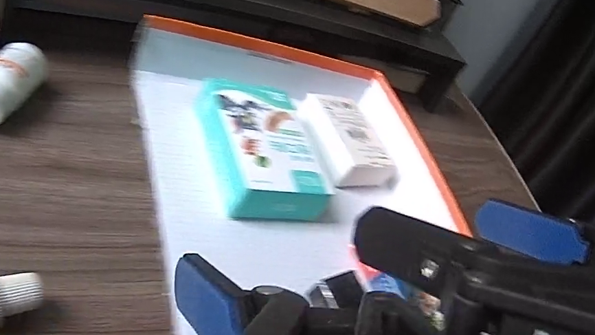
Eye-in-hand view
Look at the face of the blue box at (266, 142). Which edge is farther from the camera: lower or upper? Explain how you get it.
Normal (right, down, forward): [0.49, -0.63, -0.60]
Result: upper
